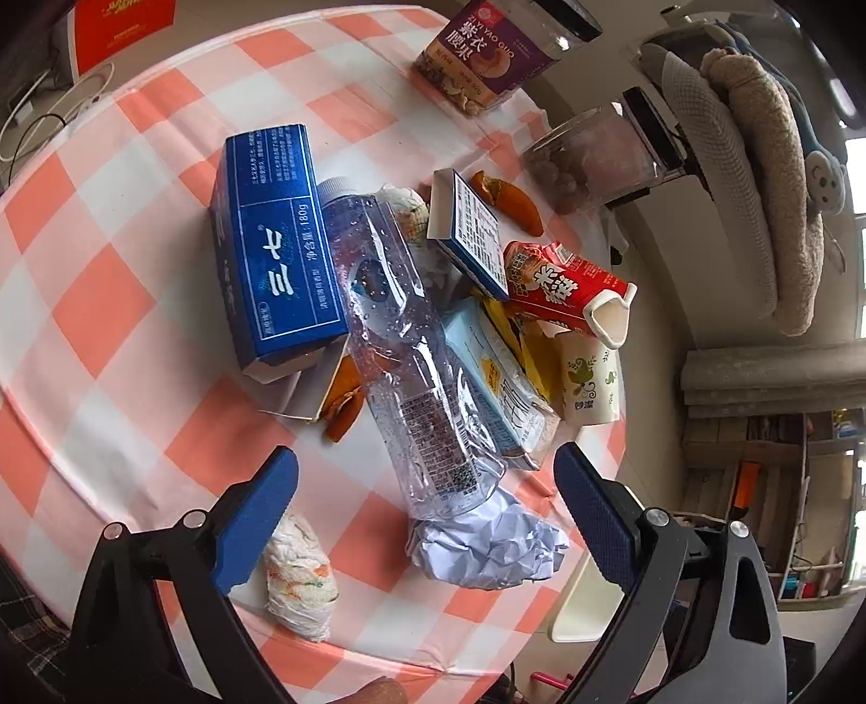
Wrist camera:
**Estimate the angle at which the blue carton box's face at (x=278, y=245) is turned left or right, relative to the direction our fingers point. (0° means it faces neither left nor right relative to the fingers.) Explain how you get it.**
Normal (right, down, forward): (0.48, -0.10, -0.87)
Fingers: (-0.03, -0.24, 0.97)
Result: Right by 28 degrees

